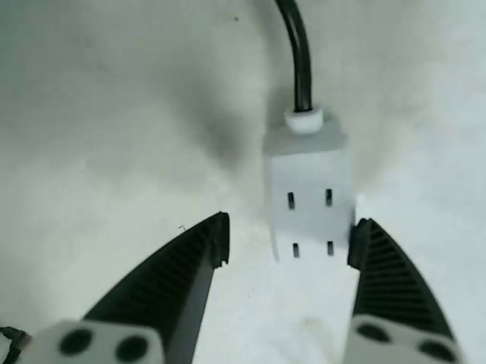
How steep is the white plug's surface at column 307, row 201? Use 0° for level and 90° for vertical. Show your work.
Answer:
Normal (right, down, forward): x=-0.10, y=0.49, z=-0.87
Up: x=-0.08, y=0.50, z=-0.87
Result: 1°
